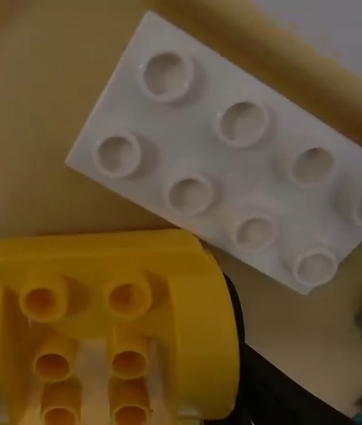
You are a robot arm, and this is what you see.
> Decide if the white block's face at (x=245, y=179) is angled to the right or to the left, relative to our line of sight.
right
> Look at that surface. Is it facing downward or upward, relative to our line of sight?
down
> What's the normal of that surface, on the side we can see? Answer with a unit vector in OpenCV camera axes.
[0.21, 0.32, -0.92]
